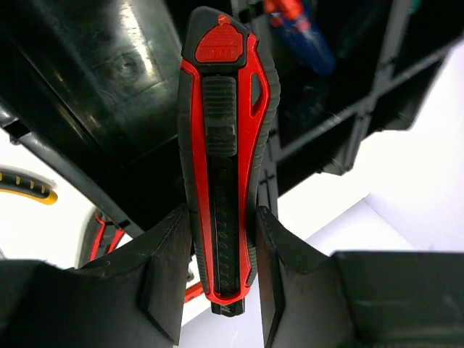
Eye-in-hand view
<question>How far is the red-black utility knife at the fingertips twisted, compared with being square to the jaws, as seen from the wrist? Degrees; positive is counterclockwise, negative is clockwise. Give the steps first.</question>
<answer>Ends: upper (229, 7); lower (221, 316)
Axis, lower to upper (right, down, forward): (0.03, -0.90, -0.44)
Fingers: (0.00, -0.77, 0.64)
Result: -3</answer>
